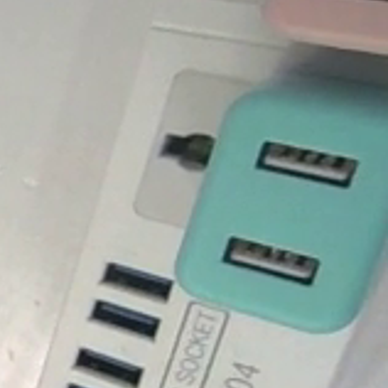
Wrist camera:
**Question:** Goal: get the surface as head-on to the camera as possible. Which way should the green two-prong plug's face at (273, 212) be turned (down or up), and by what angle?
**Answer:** turn it 9 deg up

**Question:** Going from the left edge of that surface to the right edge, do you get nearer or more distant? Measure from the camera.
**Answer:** nearer

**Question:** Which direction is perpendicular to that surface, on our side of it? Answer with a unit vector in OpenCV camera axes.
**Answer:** (-0.19, 0.14, -0.97)

